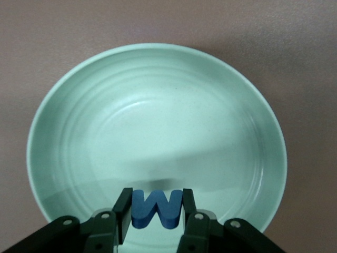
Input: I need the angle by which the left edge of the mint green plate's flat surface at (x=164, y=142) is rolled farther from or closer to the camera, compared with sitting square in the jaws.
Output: 3 degrees farther from the camera
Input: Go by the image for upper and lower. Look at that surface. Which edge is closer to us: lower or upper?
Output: the upper edge
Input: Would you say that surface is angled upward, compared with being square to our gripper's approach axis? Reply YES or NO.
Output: NO
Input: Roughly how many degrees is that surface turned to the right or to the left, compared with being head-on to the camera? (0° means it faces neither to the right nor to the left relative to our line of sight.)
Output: 5 degrees to the left
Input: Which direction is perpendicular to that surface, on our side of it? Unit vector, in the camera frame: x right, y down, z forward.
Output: x=-0.06, y=0.28, z=-0.96
